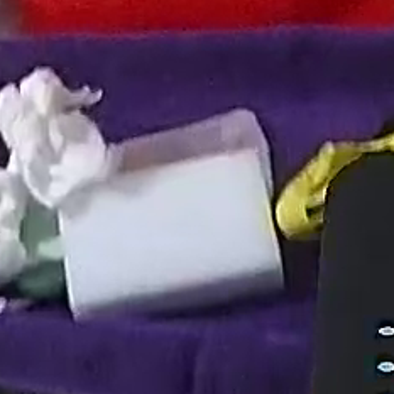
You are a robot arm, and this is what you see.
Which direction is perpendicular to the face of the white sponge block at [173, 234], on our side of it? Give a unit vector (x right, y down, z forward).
x=-0.11, y=-0.37, z=-0.92
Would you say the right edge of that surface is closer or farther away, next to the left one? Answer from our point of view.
Closer.
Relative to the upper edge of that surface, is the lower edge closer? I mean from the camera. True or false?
True.
